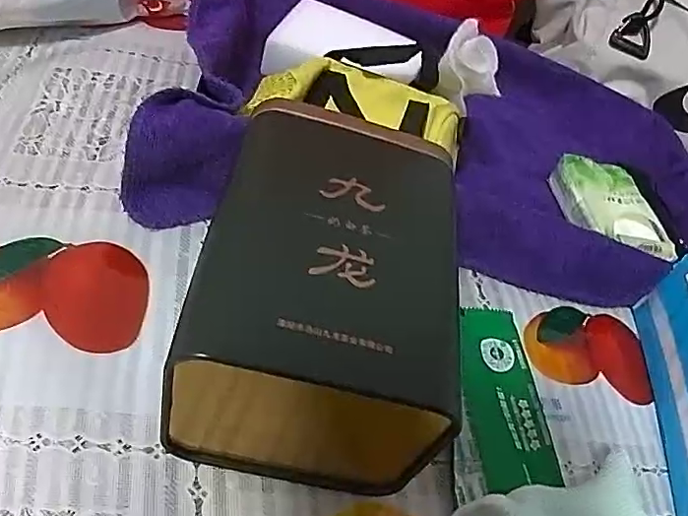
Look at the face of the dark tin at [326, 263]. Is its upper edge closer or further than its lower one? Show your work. Normal (right, down, forward): (0.28, -0.65, -0.71)
Result: further
